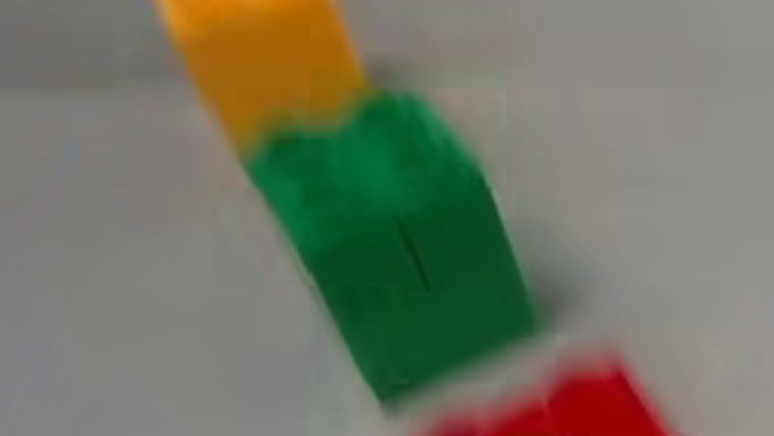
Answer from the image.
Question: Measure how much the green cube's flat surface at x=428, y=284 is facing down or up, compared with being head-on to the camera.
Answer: 28° down

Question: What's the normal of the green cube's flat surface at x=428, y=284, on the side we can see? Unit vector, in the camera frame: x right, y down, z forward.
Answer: [0.26, 0.41, -0.87]

